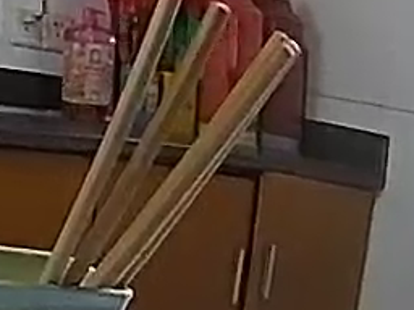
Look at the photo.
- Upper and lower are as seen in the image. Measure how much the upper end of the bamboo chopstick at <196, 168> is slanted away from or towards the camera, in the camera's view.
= towards the camera by 7°
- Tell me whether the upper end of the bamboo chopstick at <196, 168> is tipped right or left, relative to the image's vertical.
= right
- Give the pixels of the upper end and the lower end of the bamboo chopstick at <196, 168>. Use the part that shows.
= <290, 38> and <96, 295>
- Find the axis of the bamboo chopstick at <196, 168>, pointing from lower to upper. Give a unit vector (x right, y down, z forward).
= x=0.63, y=-0.77, z=-0.10
